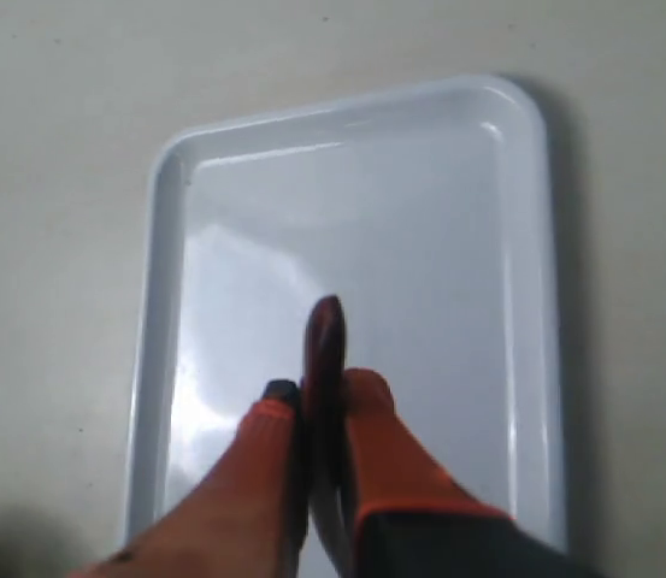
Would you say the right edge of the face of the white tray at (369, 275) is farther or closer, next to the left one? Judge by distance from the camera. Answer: closer
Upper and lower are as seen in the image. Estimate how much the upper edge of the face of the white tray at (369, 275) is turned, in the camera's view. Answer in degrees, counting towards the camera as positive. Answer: -8
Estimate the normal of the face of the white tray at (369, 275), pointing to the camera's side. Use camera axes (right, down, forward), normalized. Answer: x=-0.46, y=-0.10, z=-0.88
